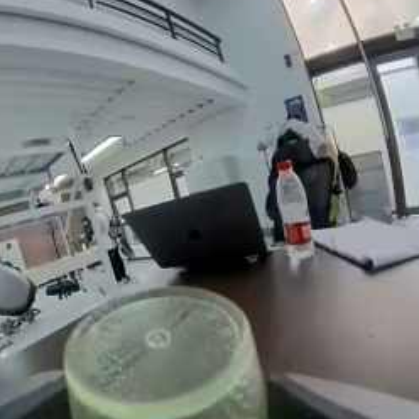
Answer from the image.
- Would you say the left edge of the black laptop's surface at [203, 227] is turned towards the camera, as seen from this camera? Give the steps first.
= Normal (right, down, forward): [-0.11, 0.64, -0.76]
Result: no
